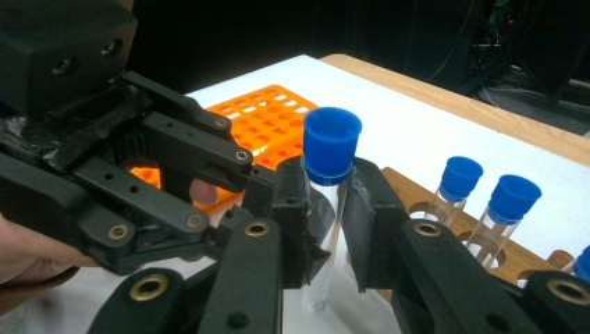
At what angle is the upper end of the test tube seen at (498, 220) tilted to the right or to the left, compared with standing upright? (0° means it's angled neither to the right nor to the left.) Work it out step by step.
Ends: upper (524, 179); lower (474, 261)
Axis, lower to upper (right, down, forward): x=-0.01, y=-0.78, z=-0.62
Up: x=-0.07, y=-0.77, z=-0.63
Result: 2 degrees right
